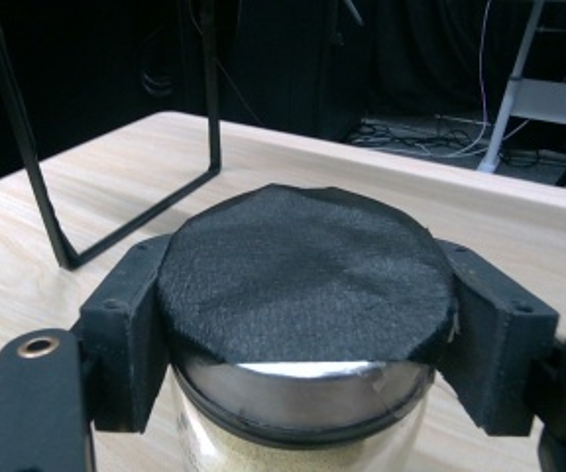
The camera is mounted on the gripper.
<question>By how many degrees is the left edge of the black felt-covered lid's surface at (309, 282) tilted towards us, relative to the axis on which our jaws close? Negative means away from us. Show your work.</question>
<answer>Normal (right, down, forward): [-0.04, -0.77, -0.64]
Line between the fingertips: [1.00, 0.01, 0.06]
Result: -5</answer>
